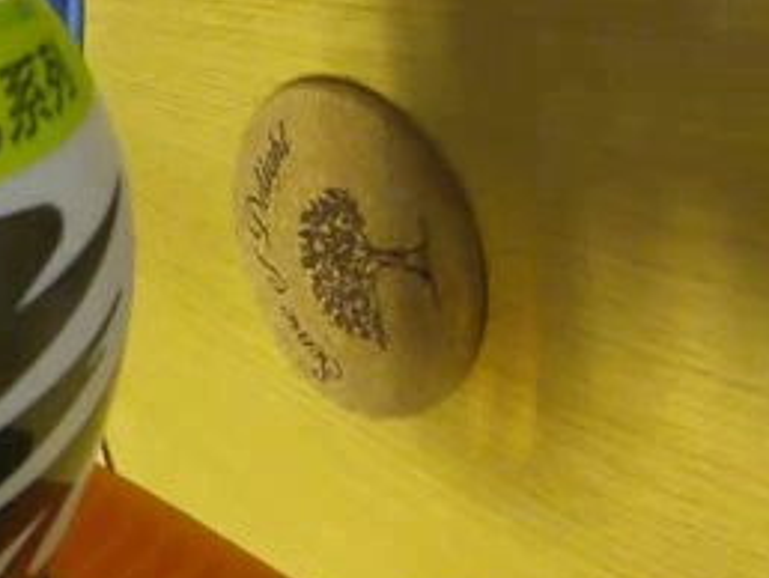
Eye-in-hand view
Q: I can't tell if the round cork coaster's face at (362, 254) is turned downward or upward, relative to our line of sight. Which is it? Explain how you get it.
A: Normal (right, down, forward): (-0.75, 0.36, -0.55)
Result: down
